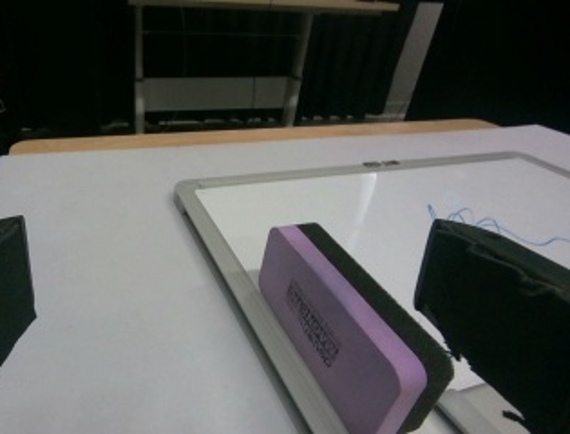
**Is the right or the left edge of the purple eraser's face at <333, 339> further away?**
The left edge

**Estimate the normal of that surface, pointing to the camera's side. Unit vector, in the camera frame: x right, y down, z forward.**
(-0.86, 0.06, -0.51)

